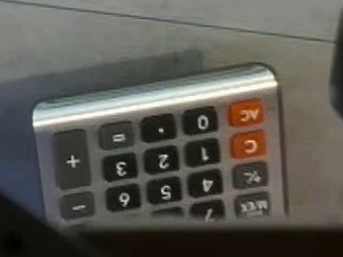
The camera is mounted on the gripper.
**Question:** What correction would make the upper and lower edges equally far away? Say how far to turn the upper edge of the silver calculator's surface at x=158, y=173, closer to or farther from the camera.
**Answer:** turn it farther from the camera by 26°

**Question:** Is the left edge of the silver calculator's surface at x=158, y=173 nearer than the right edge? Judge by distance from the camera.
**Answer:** yes

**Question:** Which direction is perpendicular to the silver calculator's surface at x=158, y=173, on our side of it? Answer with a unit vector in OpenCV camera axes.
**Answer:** [0.29, 0.38, -0.88]

